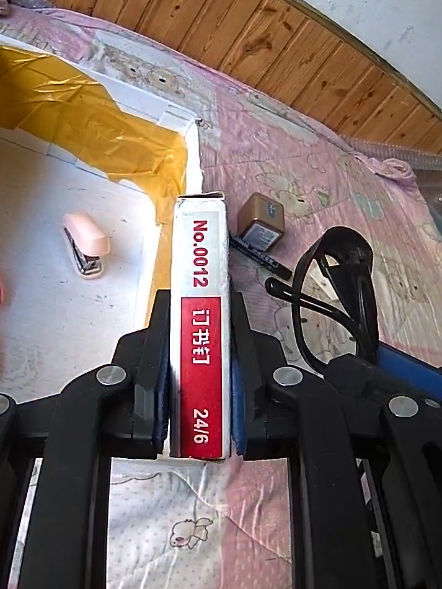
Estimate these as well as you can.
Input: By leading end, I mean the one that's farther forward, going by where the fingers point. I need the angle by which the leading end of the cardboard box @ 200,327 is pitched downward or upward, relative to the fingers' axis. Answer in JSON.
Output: {"direction": "up", "degrees": 51}
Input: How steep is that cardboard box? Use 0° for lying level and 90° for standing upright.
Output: 19°
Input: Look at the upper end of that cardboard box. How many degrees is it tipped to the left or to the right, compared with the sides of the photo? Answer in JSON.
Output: {"direction": "right", "degrees": 1}
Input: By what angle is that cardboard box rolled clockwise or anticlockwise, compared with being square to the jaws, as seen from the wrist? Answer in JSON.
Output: {"direction": "clockwise", "degrees": 1}
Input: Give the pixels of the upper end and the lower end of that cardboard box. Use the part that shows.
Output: 201,192 and 198,459
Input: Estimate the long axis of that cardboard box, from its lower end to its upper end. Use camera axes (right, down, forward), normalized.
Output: [0.00, -0.98, 0.18]
